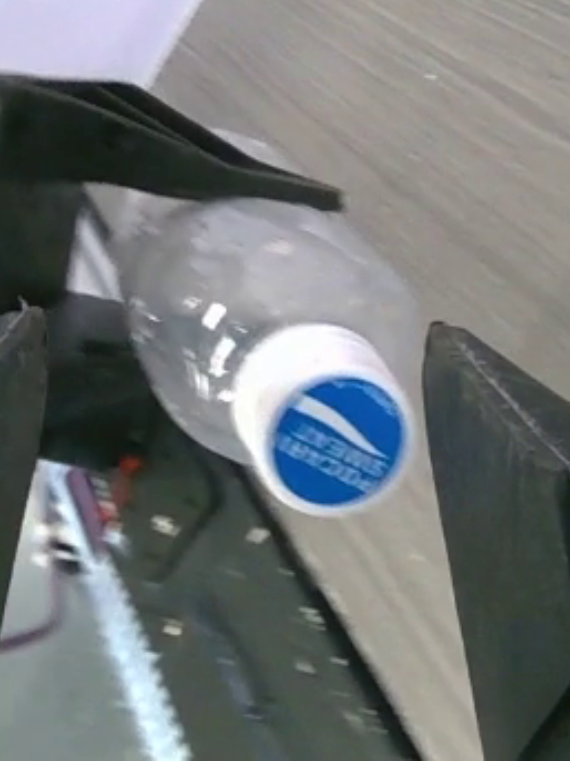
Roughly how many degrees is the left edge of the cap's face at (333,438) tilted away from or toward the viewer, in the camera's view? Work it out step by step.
Normal (right, down, forward): (0.15, 0.31, -0.94)
Result: Toward the viewer by 12°.

